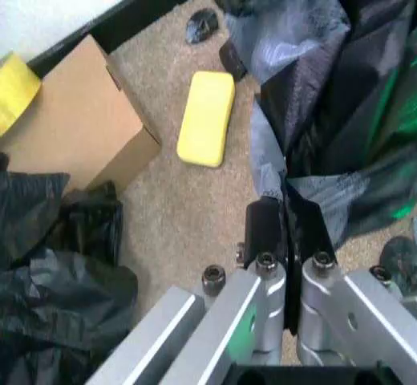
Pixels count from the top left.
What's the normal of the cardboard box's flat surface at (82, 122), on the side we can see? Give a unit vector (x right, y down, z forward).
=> x=-0.31, y=-0.29, z=-0.90
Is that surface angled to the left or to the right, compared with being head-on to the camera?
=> Left
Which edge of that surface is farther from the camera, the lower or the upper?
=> Upper
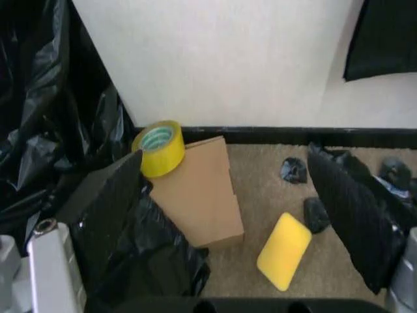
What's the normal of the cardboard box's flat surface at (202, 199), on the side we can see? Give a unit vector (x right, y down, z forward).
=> x=-0.12, y=-0.50, z=-0.86
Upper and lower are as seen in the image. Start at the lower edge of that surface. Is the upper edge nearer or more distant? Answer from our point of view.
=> More distant
